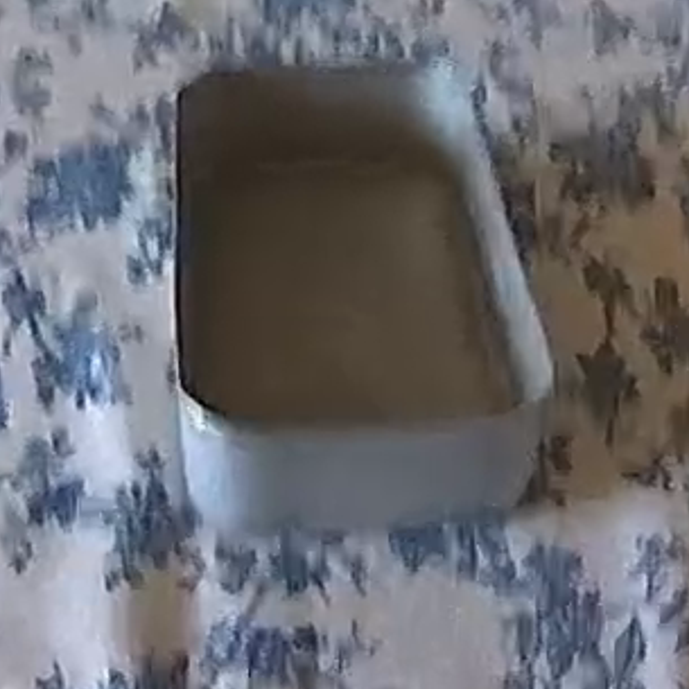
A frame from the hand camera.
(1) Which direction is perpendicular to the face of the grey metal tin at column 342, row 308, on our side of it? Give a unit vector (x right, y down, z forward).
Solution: x=0.04, y=-0.71, z=-0.71
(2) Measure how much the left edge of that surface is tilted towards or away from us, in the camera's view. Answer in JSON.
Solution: {"direction": "towards", "degrees": 3}
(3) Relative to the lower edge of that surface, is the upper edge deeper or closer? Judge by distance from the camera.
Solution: Deeper
